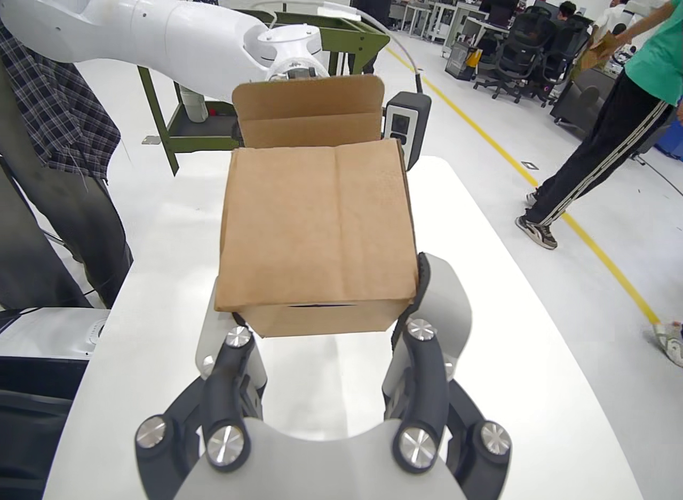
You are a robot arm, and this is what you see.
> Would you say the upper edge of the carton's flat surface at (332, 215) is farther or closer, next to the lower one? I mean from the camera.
farther
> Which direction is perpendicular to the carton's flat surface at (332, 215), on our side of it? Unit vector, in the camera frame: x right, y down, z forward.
[0.01, -0.35, -0.94]
